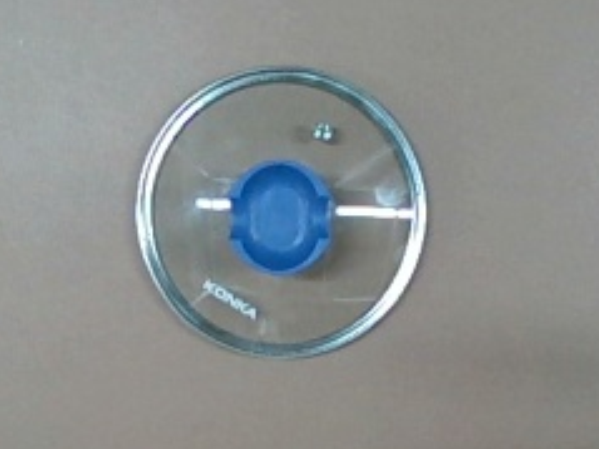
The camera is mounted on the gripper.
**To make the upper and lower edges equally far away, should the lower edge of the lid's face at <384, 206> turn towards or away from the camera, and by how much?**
0 degrees

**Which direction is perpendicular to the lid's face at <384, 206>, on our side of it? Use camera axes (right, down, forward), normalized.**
x=0.01, y=0.01, z=-1.00

